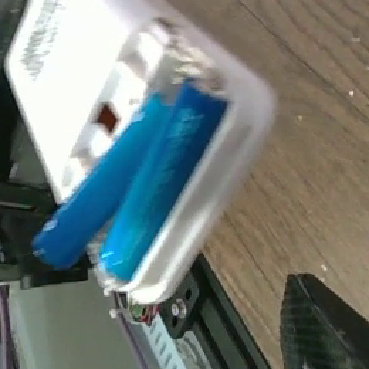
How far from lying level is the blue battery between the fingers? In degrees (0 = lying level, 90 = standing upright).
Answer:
13 degrees
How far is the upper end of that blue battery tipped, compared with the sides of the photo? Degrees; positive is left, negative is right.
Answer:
-29
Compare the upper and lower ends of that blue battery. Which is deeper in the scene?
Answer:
Lower
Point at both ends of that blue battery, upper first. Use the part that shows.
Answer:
210,90 and 110,273
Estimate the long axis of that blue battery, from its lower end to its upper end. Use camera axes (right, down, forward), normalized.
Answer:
[0.46, -0.80, -0.38]
